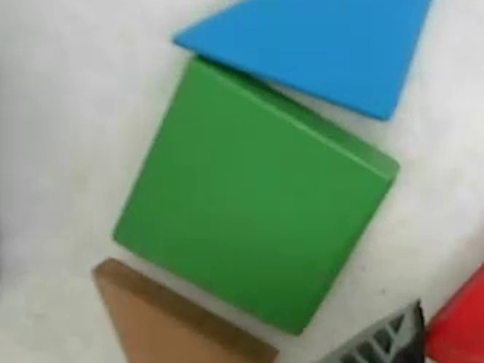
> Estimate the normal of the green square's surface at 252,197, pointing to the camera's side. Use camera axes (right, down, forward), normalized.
[-0.33, 0.33, -0.88]
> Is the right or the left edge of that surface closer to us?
The right edge.
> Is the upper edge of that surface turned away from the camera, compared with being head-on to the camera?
No.
